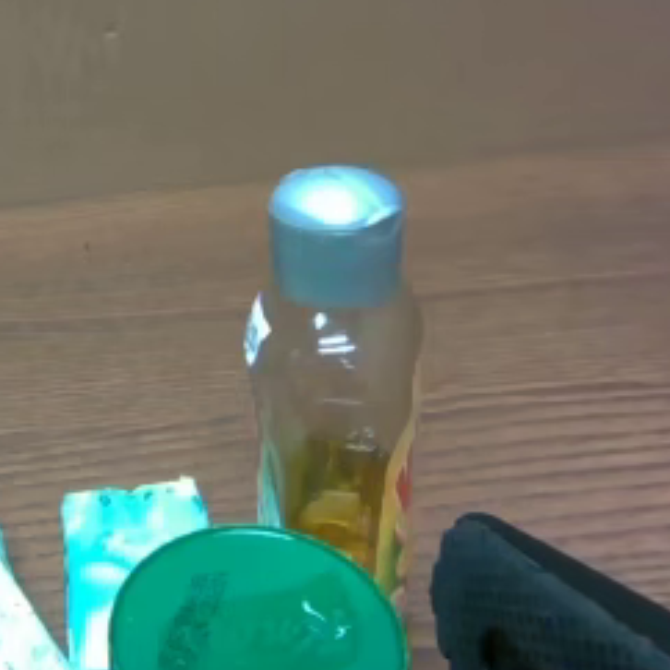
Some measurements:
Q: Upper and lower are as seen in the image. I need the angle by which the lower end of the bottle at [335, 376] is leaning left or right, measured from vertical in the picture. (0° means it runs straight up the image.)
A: 1 deg right
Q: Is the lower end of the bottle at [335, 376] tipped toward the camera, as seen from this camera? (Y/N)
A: N
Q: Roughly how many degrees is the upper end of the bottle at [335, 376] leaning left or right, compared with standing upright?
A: 1 deg left
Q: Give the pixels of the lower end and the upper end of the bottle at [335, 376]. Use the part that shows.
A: [339, 598] and [330, 168]
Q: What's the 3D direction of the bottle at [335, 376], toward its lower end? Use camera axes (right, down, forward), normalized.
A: [0.00, 0.90, 0.43]
